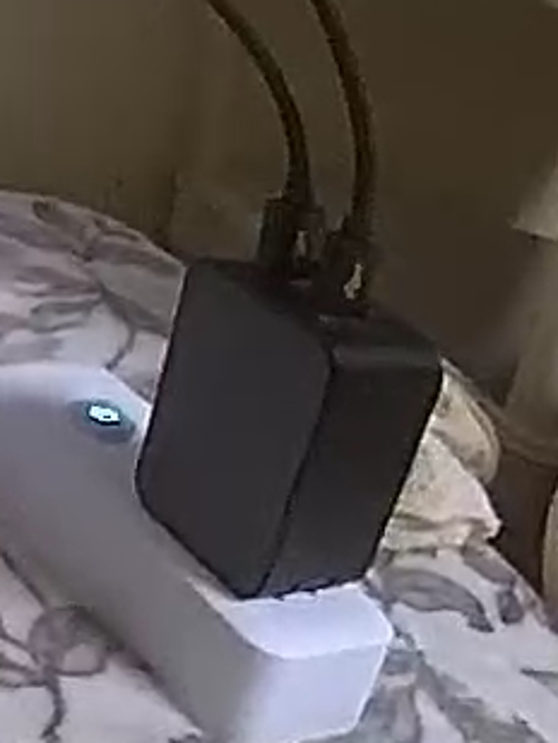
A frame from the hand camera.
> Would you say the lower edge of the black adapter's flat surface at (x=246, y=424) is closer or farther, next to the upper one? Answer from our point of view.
Farther
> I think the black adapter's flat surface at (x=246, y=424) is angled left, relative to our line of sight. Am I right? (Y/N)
Y
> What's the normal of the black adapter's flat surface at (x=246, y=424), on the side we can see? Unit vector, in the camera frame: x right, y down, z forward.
[-0.62, 0.12, -0.78]
